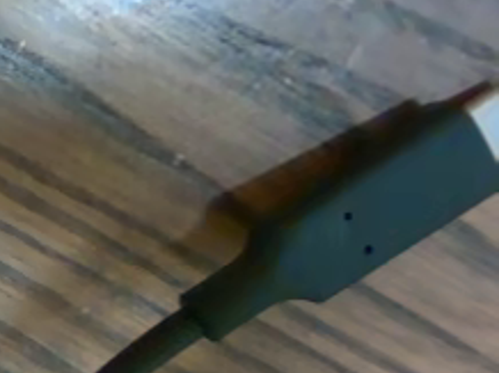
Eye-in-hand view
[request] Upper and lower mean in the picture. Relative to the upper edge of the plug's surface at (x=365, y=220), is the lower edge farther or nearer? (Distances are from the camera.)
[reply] farther
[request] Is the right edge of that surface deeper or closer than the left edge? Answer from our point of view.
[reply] deeper
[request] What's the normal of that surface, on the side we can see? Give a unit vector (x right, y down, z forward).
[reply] x=0.43, y=0.18, z=-0.88
